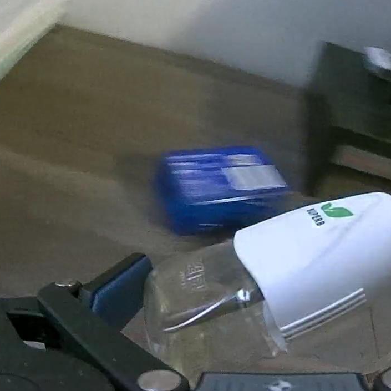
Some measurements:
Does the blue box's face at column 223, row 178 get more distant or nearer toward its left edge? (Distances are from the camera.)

Nearer

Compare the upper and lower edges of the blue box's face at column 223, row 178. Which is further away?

Upper

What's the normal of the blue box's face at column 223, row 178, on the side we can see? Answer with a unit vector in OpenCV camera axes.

(0.19, -0.69, -0.70)

